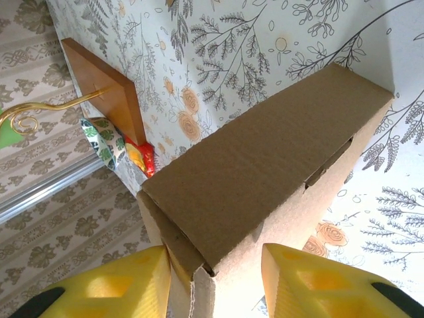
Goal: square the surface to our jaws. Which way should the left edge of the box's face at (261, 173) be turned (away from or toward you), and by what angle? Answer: turn it away from me by 4 degrees
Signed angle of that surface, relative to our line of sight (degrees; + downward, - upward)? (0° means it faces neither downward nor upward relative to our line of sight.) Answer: -38
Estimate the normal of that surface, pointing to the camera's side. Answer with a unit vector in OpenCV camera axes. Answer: (0.05, -0.64, -0.77)
